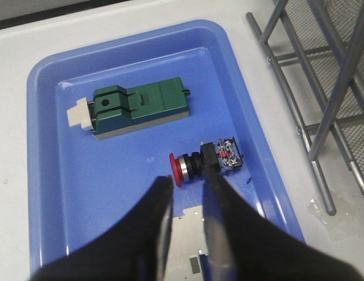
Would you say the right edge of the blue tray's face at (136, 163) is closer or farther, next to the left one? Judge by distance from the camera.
closer

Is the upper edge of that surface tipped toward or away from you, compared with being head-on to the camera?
away from me

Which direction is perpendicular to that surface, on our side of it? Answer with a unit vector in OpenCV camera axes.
(-0.10, -0.33, -0.94)

